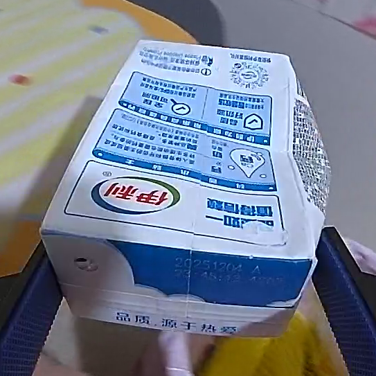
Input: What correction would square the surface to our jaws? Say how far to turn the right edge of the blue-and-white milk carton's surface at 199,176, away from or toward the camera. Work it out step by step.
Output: Normal (right, down, forward): [0.13, -0.74, -0.66]
Line between the fingertips: [1.00, 0.00, 0.01]
Result: turn it 7° toward the camera
